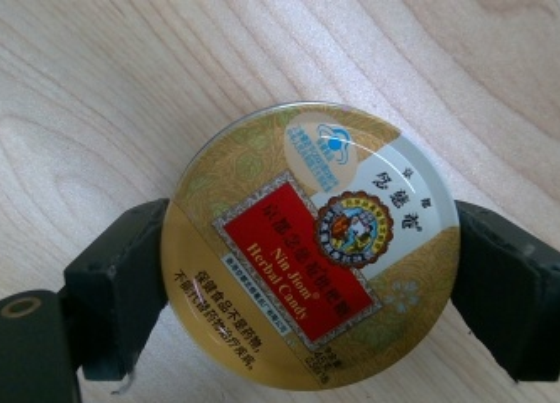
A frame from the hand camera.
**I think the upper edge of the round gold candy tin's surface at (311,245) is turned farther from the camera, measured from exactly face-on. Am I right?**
No

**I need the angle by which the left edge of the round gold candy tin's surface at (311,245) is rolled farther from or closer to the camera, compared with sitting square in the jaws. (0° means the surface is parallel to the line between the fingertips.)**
Closer by 1 deg

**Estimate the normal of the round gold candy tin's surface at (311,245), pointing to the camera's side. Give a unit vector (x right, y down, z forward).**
(0.04, 0.18, -0.98)

